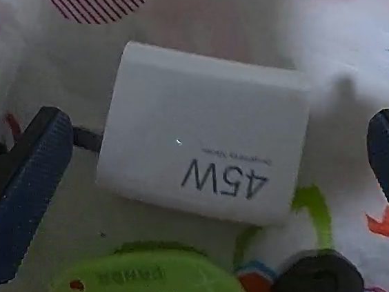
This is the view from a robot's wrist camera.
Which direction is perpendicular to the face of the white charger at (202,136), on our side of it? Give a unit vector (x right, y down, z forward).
[-0.10, 0.03, -0.99]
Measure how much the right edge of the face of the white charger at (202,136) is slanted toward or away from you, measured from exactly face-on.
toward by 5 deg
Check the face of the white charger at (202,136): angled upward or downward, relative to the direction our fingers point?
up
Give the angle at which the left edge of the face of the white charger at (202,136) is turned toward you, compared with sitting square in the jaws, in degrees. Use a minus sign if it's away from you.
-3
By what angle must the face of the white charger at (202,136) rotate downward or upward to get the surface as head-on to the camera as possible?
0 deg
